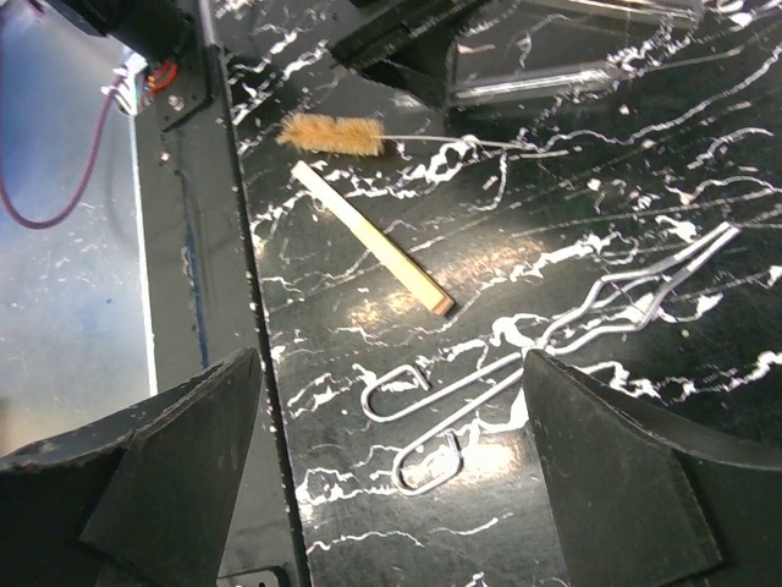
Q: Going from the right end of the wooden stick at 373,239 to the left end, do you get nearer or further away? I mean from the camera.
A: further away
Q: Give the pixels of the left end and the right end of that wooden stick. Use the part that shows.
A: 295,165 and 448,310
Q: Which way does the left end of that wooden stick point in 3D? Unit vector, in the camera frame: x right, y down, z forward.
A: (-0.58, -0.60, 0.55)
